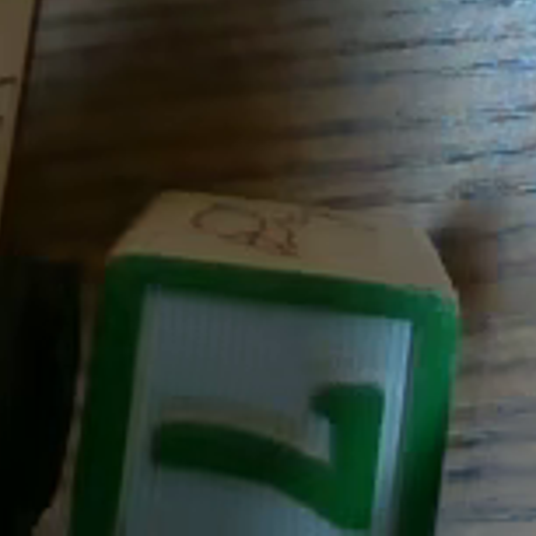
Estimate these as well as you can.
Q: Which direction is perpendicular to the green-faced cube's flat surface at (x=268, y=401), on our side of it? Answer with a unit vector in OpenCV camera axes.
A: x=-0.09, y=0.24, z=-0.97
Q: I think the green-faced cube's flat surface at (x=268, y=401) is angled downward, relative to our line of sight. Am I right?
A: Yes.
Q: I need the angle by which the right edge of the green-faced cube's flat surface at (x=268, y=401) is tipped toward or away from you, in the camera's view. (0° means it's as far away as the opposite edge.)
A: Toward me by 5°.
